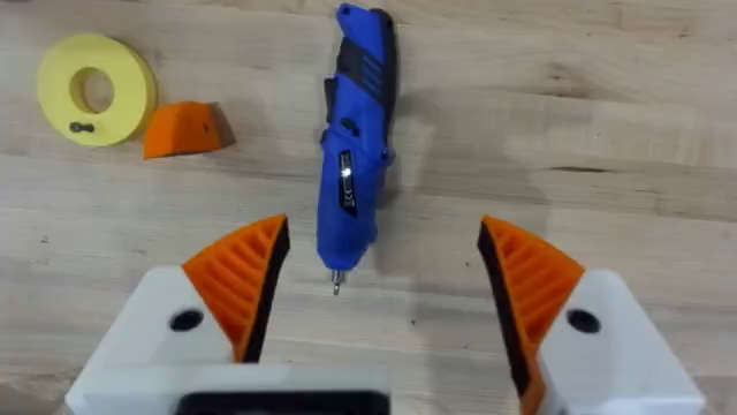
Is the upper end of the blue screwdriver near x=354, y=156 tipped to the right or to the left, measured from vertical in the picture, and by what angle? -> 7 degrees right
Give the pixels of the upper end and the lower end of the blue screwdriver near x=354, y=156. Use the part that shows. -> x=372, y=7 and x=338, y=294
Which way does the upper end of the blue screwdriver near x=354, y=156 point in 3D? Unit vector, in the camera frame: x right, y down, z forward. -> [0.12, -0.98, -0.13]
